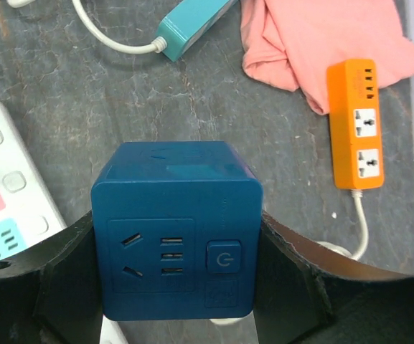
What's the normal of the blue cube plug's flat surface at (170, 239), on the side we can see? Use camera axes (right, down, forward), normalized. x=0.11, y=0.27, z=-0.96
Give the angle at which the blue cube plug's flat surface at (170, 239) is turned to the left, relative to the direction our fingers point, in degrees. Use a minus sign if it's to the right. -2
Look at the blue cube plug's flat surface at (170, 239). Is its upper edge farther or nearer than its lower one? Nearer
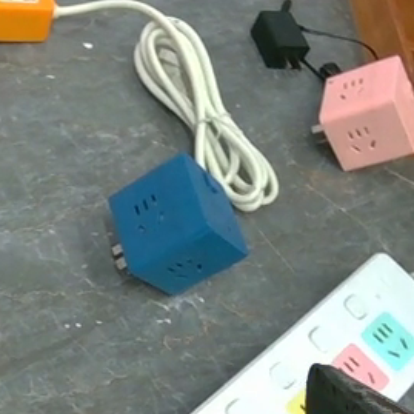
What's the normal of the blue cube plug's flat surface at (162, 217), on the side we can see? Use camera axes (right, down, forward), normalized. x=-0.46, y=-0.33, z=-0.82
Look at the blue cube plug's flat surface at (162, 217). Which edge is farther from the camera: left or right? Left
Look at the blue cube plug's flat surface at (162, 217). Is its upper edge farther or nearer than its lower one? Farther
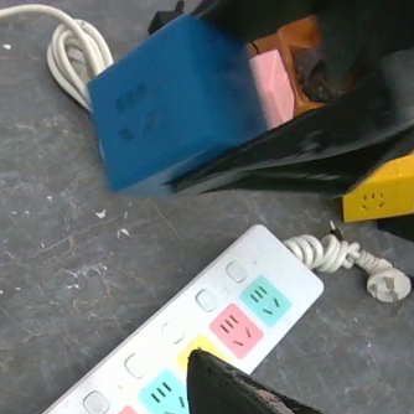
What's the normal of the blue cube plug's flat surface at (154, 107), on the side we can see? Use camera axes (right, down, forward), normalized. x=-0.51, y=-0.06, z=-0.86
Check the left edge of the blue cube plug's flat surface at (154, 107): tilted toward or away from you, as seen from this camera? Away
